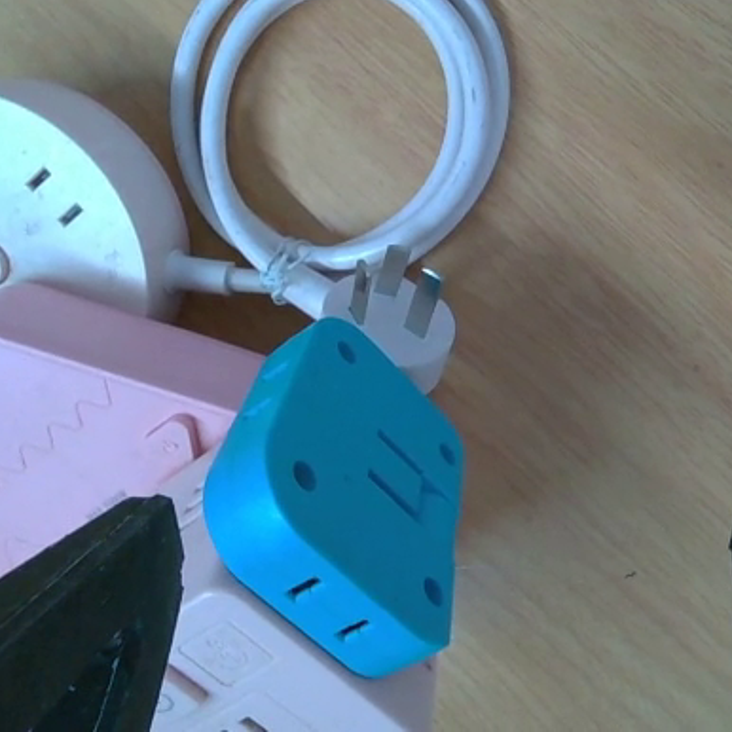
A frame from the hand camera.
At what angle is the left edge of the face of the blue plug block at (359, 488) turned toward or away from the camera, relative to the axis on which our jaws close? 51 degrees toward
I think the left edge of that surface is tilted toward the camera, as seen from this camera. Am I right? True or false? True
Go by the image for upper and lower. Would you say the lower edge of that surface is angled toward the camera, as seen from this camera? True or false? True
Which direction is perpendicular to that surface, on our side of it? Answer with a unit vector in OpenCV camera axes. (0.73, -0.48, -0.48)
